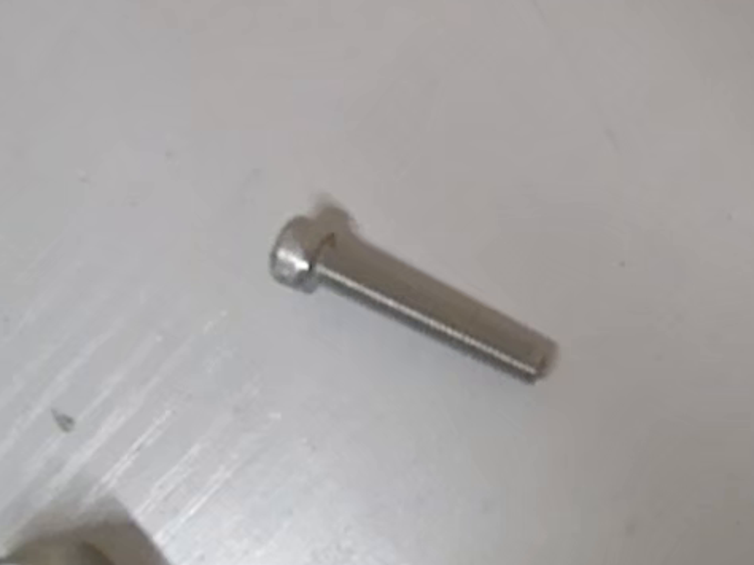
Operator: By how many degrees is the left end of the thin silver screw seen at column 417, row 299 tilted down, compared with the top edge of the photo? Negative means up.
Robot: -26
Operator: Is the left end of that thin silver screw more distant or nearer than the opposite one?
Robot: More distant.
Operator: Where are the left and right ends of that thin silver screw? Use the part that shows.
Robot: column 279, row 230 and column 548, row 364
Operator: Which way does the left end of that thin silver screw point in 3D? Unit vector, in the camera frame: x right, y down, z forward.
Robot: [-0.87, -0.40, 0.29]
